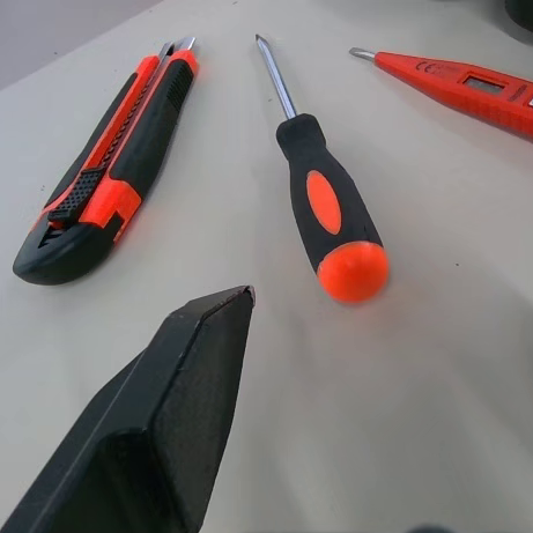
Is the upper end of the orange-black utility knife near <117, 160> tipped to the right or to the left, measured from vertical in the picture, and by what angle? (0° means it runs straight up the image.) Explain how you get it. Ends: upper <189, 34>; lower <45, 288>
Result: to the right by 30 degrees
